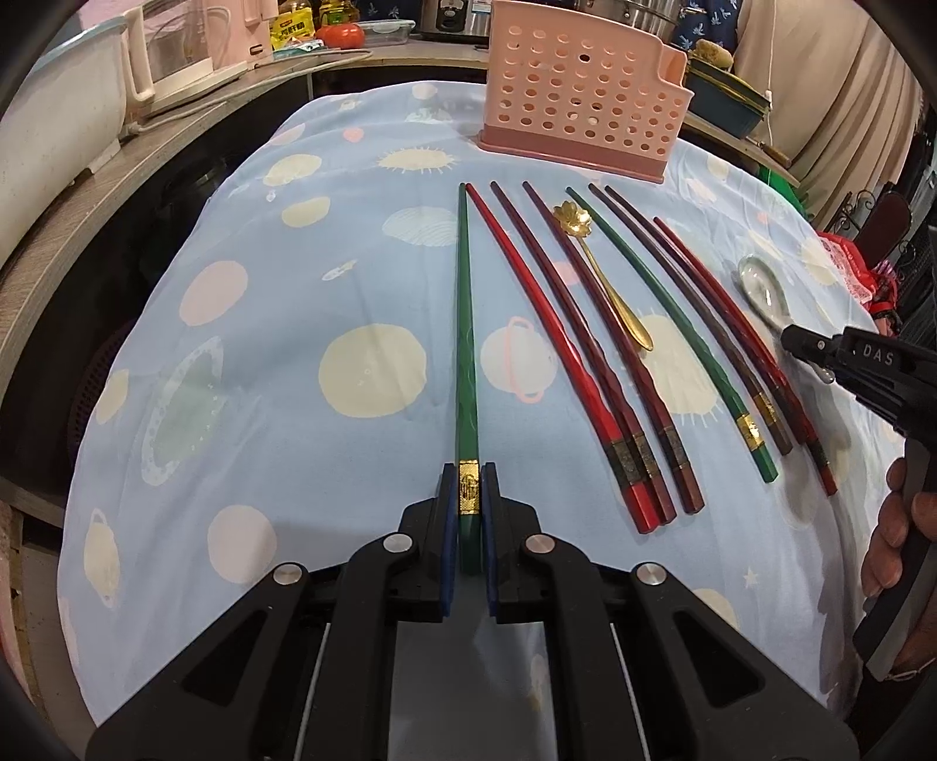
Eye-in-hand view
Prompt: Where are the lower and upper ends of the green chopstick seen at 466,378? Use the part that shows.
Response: 470,574 and 461,183

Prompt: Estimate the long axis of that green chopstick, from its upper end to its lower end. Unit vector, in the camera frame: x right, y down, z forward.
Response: x=0.02, y=0.85, z=-0.53

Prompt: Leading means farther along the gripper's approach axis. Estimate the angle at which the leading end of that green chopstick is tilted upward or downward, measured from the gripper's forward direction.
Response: 42° upward

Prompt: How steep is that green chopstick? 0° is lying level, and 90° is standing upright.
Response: 1°

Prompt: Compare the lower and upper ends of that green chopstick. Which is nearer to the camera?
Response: the lower end

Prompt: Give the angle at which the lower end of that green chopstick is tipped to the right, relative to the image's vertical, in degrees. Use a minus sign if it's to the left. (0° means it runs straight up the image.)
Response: 1

